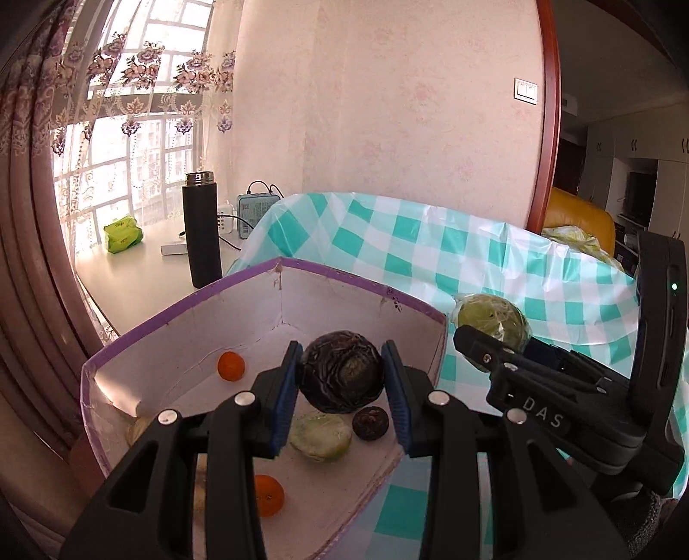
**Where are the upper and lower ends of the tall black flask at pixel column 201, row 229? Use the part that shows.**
column 199, row 171 and column 207, row 287

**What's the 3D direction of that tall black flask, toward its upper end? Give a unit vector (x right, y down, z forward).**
x=0.11, y=-0.89, z=-0.44

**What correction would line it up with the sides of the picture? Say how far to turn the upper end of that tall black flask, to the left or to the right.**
Turn it 4 degrees to the right

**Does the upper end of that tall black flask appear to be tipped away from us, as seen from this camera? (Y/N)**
N

